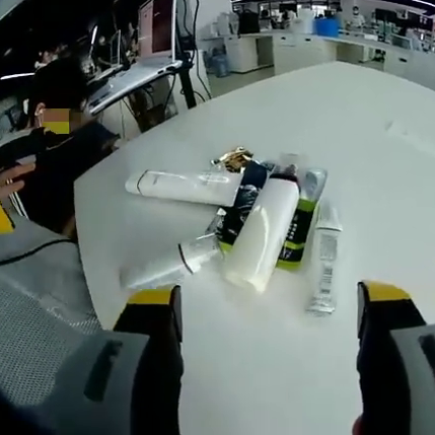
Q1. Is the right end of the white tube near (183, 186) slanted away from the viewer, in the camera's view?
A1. Nope.

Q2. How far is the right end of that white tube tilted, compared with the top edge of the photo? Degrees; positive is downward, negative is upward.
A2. 4

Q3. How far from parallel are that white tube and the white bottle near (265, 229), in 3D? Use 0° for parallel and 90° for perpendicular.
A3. 77 deg.

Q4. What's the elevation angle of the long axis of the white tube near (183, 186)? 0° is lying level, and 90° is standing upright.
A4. 6 deg.

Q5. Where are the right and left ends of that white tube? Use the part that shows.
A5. (241, 190) and (126, 182)

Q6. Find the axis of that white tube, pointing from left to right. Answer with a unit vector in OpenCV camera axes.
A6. [0.96, 0.08, -0.26]

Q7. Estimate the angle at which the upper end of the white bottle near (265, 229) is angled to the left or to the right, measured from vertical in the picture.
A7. To the right by 20 deg.

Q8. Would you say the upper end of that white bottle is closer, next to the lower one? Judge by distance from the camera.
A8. Nope.

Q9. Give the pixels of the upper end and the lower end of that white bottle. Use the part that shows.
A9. (286, 172) and (243, 286)

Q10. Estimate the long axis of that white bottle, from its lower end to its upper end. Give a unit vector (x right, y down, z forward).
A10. [0.42, -0.79, 0.43]

